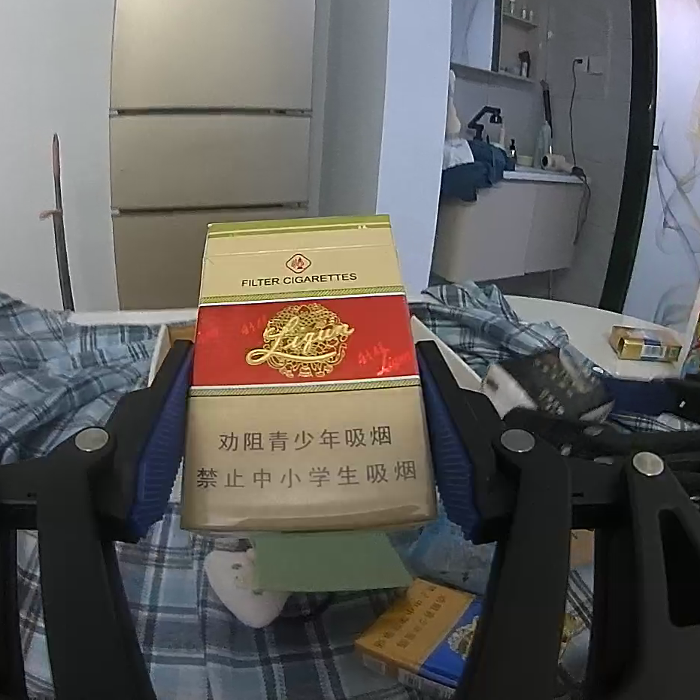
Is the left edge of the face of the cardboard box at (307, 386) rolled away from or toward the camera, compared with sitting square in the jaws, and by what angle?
Away by 4°.
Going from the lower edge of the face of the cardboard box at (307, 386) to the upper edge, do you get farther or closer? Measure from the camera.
Farther.
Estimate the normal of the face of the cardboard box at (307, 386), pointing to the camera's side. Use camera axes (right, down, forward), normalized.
(0.03, -0.44, -0.90)
